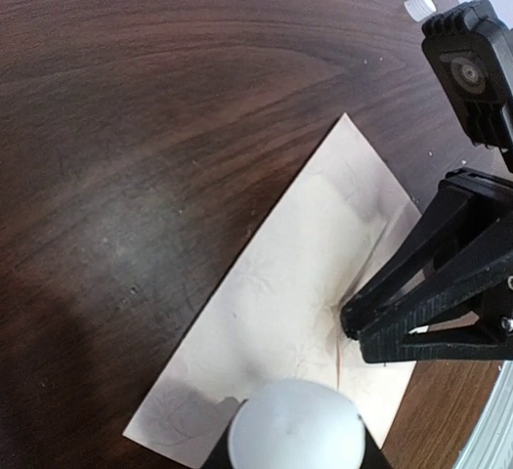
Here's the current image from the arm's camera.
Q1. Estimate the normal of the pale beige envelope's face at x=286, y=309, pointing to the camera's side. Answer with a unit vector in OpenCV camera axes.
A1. (0.50, -0.18, -0.85)

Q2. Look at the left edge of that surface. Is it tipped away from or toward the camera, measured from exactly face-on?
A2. toward

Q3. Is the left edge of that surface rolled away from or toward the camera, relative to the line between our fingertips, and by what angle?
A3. toward by 37 deg

